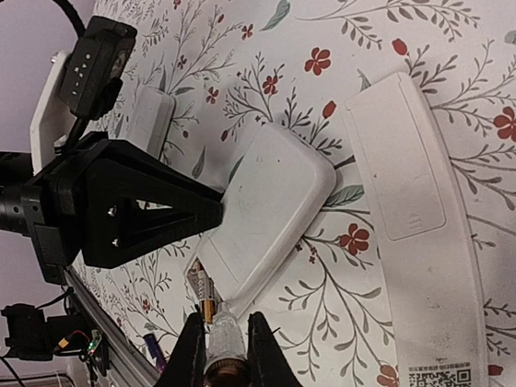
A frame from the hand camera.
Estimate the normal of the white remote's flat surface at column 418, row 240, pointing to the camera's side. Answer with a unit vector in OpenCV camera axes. x=-0.70, y=-0.01, z=-0.71
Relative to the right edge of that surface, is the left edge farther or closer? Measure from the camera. farther
